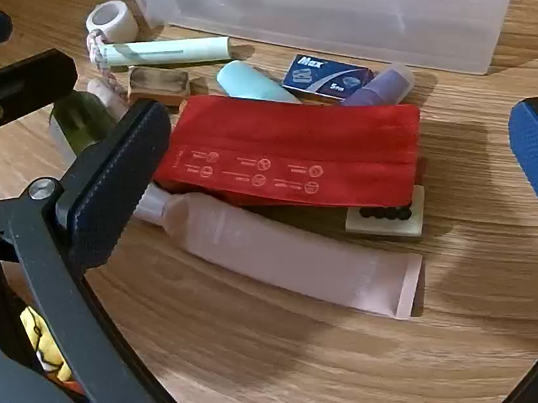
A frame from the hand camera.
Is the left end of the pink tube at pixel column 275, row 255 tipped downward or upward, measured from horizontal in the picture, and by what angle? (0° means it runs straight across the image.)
19° upward.
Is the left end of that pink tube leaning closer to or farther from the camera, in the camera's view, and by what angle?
13° farther from the camera.
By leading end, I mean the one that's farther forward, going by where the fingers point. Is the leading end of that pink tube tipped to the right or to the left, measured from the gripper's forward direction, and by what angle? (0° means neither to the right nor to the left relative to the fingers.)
74° to the left.
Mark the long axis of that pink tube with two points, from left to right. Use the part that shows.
column 142, row 197 and column 416, row 290
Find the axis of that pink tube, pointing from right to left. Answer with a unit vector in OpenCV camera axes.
[-0.91, -0.31, 0.26]
